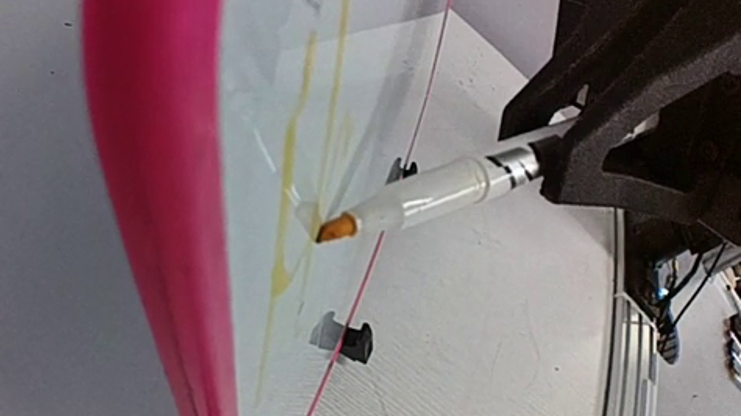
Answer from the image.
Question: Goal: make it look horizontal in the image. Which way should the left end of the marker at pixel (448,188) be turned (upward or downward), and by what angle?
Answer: Turn it upward by 22°.

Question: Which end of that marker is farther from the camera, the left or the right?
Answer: The right end.

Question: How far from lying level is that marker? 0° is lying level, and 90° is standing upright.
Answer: 18°.

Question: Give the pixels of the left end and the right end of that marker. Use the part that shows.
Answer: (316,239) and (579,135)

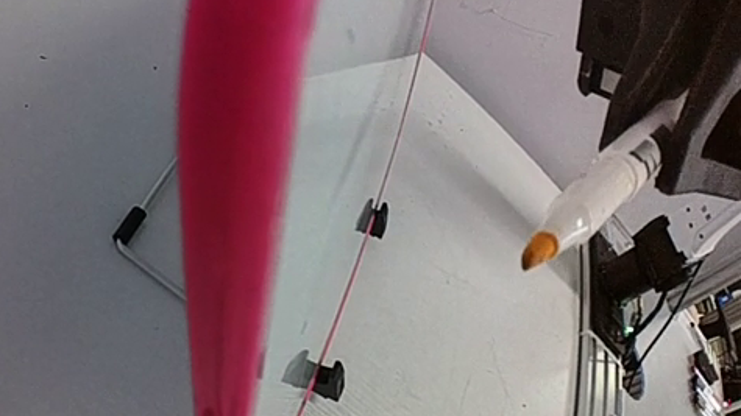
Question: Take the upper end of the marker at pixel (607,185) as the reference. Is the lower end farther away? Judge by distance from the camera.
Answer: No.

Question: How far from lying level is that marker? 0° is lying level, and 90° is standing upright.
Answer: 19°.

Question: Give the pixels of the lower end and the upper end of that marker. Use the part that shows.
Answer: (527,272) and (681,92)

